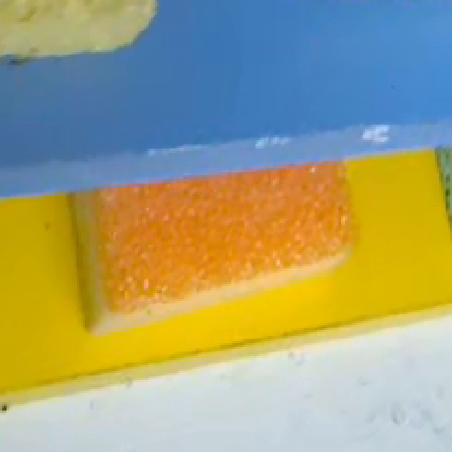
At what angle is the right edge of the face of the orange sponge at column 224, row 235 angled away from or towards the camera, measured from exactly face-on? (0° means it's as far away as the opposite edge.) 21 degrees away from the camera
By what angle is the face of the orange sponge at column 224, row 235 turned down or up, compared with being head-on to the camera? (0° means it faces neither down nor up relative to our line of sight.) 8 degrees up
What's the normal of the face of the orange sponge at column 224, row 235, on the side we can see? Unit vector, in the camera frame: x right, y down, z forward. x=0.35, y=-0.14, z=-0.93
